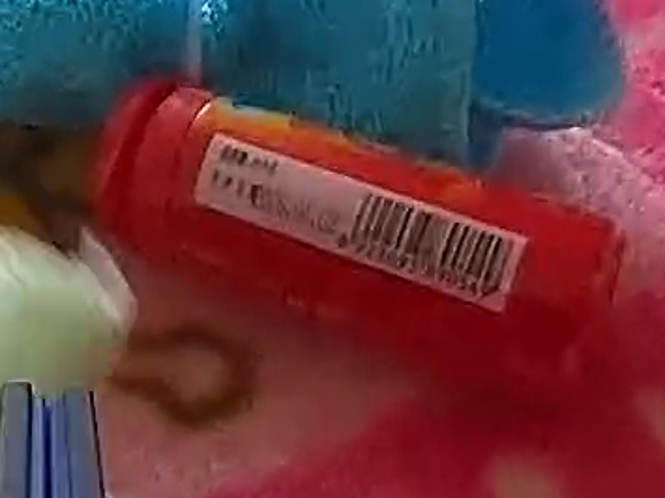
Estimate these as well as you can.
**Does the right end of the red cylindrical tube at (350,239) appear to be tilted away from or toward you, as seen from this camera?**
Toward

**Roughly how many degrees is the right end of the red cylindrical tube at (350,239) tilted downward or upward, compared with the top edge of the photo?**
Down by 20 degrees

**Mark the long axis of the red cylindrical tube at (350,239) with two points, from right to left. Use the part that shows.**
(599,329) and (98,149)

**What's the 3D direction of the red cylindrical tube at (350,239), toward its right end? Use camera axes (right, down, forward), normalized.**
[0.89, 0.33, -0.31]

